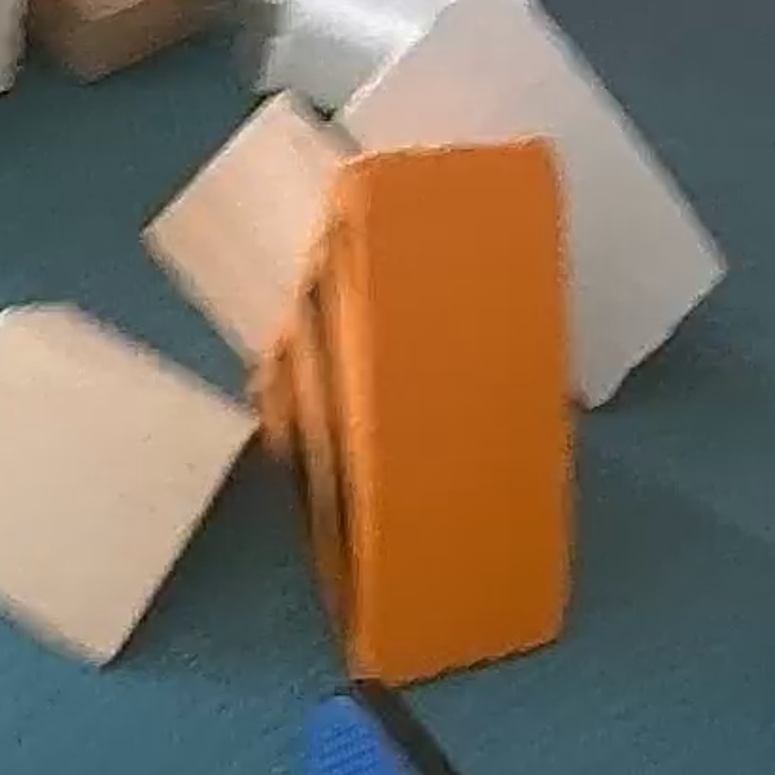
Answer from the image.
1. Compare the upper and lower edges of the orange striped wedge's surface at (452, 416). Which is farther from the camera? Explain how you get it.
Normal (right, down, forward): x=0.44, y=0.14, z=-0.89
Result: lower
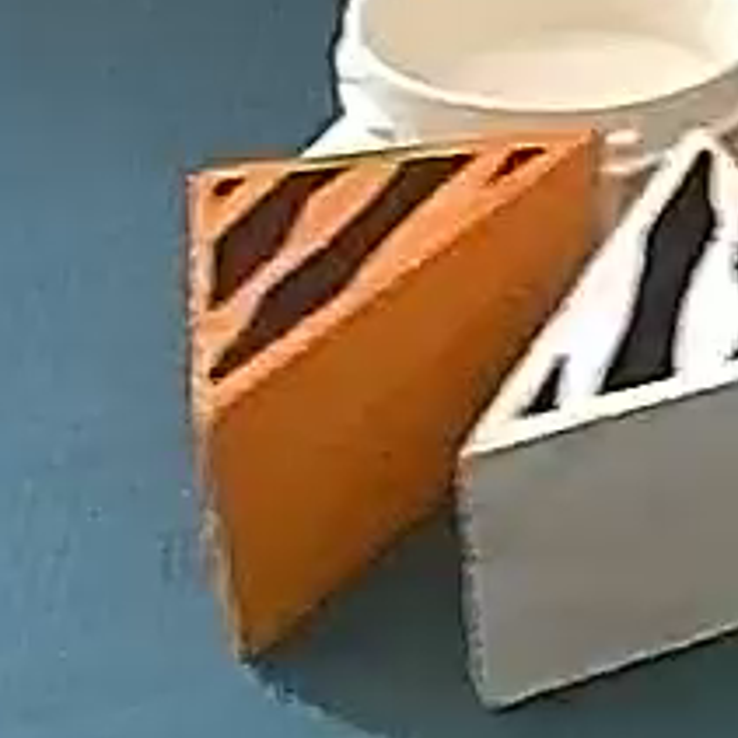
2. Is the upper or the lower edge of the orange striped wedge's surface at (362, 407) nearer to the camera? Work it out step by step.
Normal (right, down, forward): x=0.73, y=0.31, z=-0.61
Result: upper
